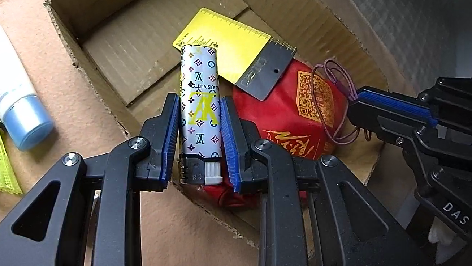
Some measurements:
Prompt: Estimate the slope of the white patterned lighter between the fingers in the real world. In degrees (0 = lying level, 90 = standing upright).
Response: 2 deg

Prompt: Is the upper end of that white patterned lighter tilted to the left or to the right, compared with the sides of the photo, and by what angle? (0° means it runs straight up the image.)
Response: 0 deg

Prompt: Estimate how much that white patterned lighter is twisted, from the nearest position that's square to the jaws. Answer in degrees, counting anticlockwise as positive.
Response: 0

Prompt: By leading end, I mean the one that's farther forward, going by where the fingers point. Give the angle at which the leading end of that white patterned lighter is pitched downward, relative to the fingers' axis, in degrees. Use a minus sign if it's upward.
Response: -50

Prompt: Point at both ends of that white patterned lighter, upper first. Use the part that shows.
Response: (199, 43) and (200, 186)

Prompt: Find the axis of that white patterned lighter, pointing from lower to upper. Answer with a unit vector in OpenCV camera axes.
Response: x=-0.04, y=-1.00, z=0.02

